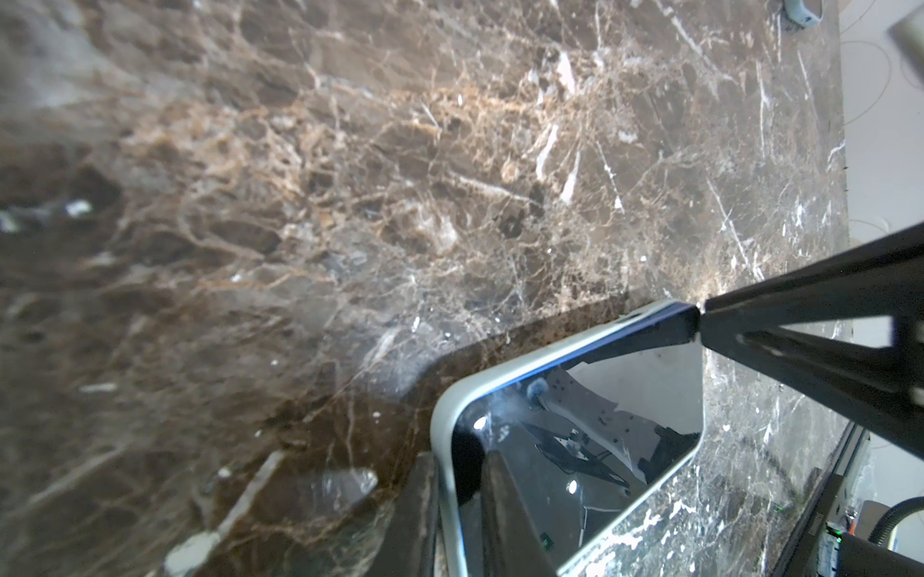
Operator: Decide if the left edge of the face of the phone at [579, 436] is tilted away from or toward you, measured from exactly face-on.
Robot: toward me
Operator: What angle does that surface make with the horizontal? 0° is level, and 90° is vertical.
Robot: 1 deg
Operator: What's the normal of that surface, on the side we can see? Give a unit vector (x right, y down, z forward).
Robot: (0.54, 0.01, -0.84)
